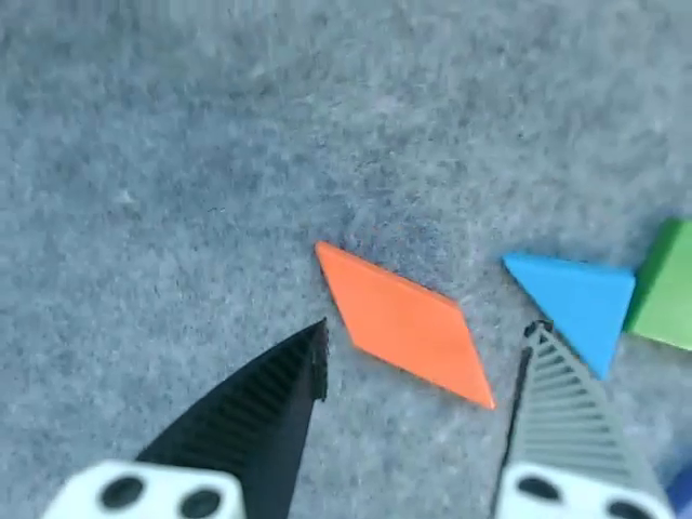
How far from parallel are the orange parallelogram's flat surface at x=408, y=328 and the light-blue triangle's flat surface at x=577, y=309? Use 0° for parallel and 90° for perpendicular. 7°
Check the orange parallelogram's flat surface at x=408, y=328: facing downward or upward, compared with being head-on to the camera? down
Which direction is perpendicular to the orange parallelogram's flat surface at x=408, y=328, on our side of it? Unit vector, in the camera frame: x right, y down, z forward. [-0.14, 0.24, -0.96]
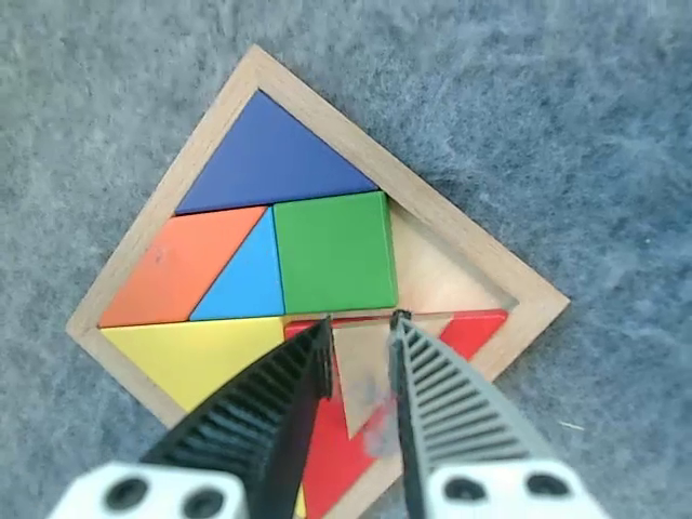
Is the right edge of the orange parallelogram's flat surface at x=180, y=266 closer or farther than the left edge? closer
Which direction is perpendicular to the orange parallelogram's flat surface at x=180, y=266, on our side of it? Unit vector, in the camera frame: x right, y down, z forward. [-0.24, 0.11, -0.97]
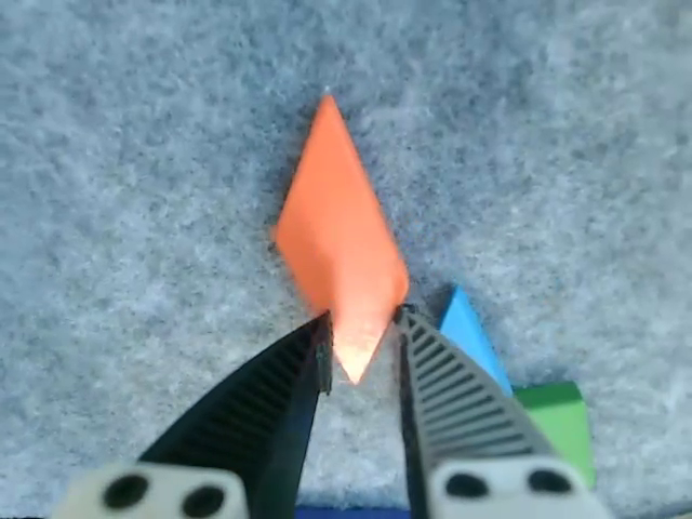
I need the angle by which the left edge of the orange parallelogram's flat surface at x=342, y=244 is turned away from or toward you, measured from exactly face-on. 6° away
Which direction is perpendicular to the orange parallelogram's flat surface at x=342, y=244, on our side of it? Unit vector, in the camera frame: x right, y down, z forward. [-0.09, 0.45, -0.89]
